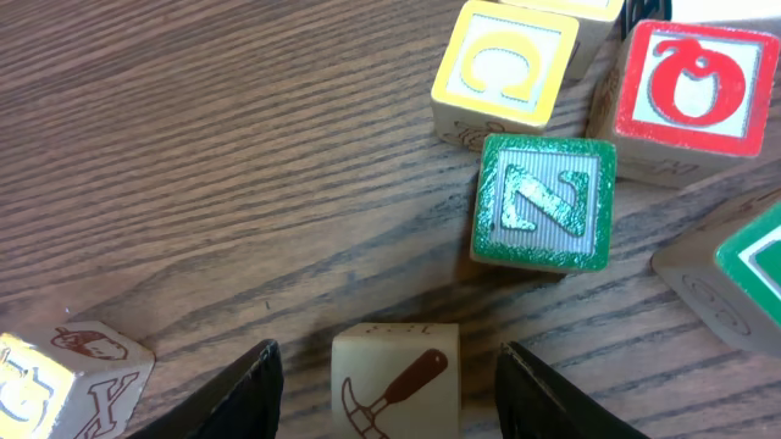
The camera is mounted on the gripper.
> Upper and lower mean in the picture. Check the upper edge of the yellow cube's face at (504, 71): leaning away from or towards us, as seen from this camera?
Away from us
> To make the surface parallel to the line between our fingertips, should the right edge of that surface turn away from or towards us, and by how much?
Turn it 11 degrees away from us
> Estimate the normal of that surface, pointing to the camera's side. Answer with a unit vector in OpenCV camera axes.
x=-0.19, y=-0.16, z=-0.97
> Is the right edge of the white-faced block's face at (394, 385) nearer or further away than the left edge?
Nearer
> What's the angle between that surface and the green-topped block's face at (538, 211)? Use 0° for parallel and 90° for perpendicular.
1 degree
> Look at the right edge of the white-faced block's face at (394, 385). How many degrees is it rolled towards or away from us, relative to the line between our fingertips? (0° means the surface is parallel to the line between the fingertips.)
10 degrees towards us
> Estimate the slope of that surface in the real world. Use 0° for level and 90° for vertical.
2 degrees
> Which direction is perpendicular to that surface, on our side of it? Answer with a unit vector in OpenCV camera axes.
x=-0.16, y=-0.12, z=-0.98
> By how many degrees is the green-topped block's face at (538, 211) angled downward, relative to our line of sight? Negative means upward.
-10
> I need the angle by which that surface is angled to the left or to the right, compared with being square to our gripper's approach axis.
12 degrees to the left
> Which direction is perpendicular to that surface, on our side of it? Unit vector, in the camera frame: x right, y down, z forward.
x=-0.18, y=-0.14, z=-0.97
